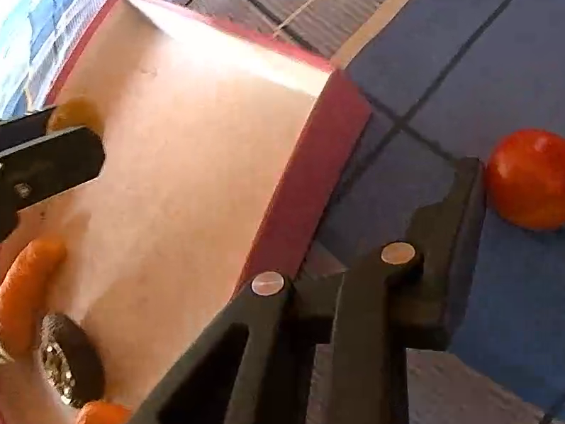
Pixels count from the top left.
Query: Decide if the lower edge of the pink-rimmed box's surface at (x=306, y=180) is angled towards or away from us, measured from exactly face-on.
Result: away from us
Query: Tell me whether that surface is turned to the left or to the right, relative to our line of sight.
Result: to the right
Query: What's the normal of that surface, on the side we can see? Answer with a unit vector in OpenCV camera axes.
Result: x=0.75, y=0.37, z=-0.54
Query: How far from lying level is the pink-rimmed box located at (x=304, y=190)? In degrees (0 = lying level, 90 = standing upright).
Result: 1°
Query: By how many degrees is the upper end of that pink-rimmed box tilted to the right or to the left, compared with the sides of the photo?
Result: 24° to the right
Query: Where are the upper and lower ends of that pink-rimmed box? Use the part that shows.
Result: (x=358, y=81) and (x=259, y=302)
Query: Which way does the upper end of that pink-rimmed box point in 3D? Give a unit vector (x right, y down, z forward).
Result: x=0.44, y=-0.90, z=-0.01
